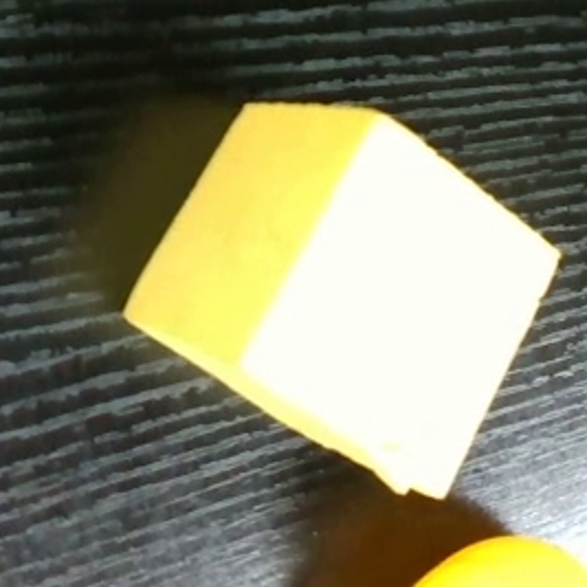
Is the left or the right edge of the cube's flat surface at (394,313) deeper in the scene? right
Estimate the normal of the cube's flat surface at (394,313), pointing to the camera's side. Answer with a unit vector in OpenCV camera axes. [0.49, 0.12, -0.87]
